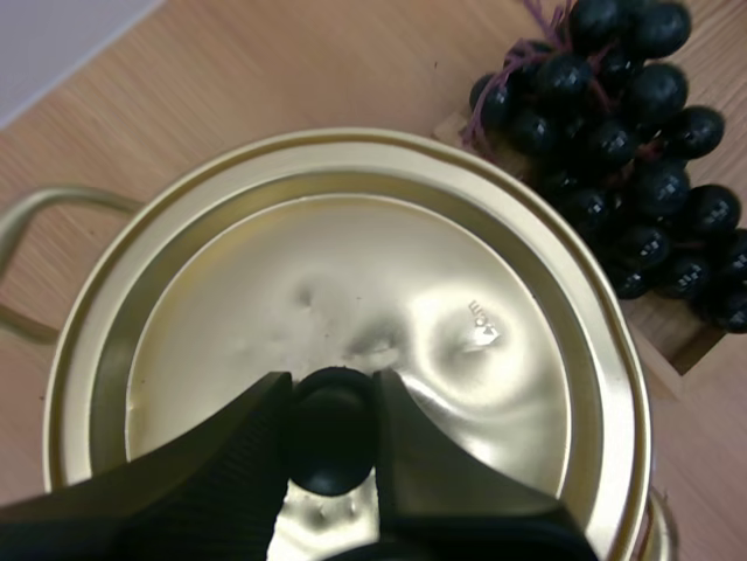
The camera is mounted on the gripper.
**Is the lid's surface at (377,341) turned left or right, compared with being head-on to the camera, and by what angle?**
2° left

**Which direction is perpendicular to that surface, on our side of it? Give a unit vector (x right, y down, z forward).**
(-0.04, -0.05, -1.00)

